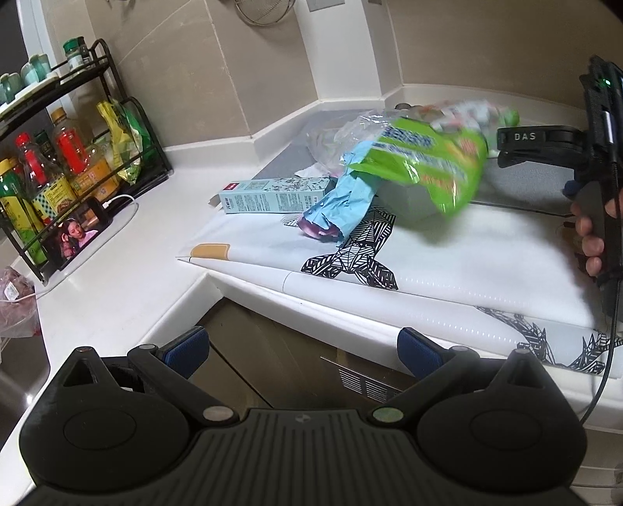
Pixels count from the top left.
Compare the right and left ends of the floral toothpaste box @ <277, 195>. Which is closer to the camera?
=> the right end
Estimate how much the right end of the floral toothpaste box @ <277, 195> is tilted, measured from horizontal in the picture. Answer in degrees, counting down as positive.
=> -4
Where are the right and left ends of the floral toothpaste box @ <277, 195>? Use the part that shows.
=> <335, 192> and <219, 200>
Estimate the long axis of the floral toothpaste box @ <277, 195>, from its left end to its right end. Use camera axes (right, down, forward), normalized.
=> [0.94, 0.02, -0.33]
